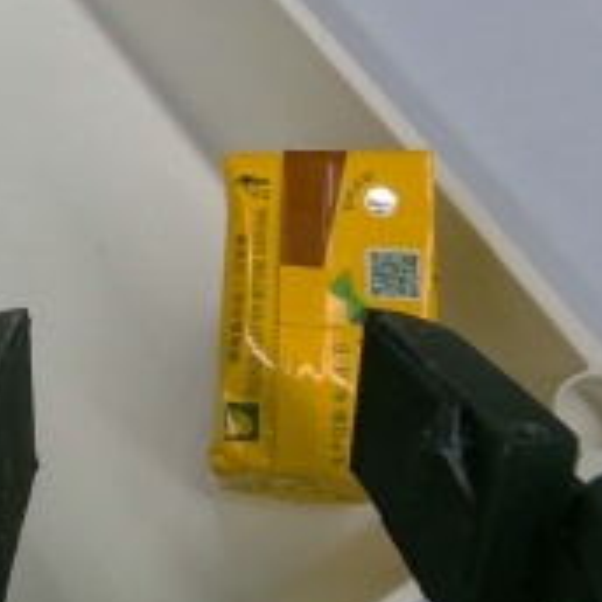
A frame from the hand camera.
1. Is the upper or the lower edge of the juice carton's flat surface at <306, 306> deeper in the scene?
upper
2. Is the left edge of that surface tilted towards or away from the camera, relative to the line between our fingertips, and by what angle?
6° away
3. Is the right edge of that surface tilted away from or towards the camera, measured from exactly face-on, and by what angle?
6° away
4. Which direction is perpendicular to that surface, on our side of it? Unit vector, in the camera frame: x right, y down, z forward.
x=0.09, y=-0.22, z=-0.97
